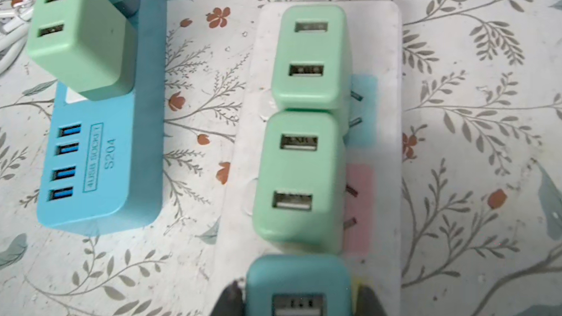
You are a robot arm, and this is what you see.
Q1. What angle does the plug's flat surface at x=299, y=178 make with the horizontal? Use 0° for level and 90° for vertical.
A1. 1°

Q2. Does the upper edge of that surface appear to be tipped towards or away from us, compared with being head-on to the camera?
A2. away from us

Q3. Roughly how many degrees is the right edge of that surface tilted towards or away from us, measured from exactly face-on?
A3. towards us by 10°

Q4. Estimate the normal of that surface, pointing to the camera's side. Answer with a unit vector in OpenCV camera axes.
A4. (-0.22, -0.29, -0.93)

